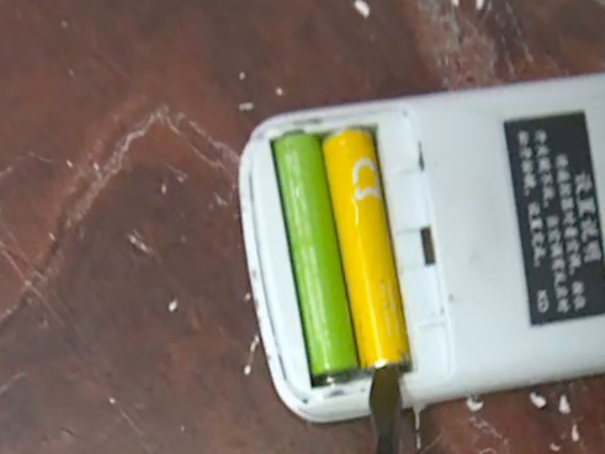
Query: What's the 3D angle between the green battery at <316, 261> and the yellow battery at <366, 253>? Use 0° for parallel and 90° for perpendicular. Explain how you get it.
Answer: Ends: upper <294, 133>; lower <336, 377>
Axis, lower to upper (right, down, forward): x=-0.17, y=-0.92, z=0.35
Other ends: upper <342, 130>; lower <388, 365>
Other axis, lower to upper: x=-0.20, y=-0.92, z=0.33
Result: 2°
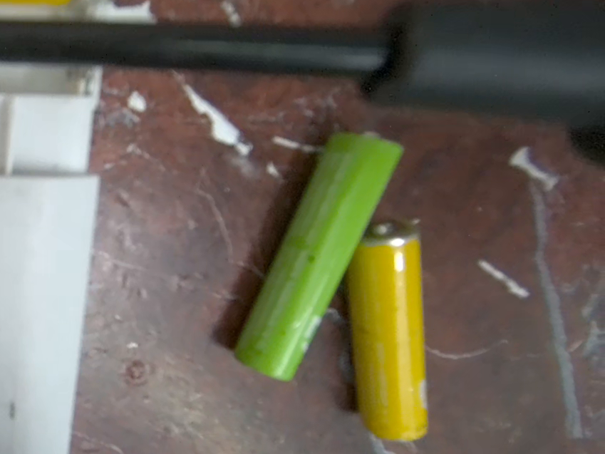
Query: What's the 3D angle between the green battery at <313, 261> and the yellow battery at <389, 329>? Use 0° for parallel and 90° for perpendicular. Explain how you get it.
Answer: Ends: lower <257, 370>; upper <378, 137>
Axis, upper to lower (right, down, forward): x=-0.38, y=0.93, z=-0.03
Other ends: upper <383, 222>; lower <395, 440>
Other axis, lower to upper: x=-0.10, y=-0.92, z=-0.37
Result: 36°
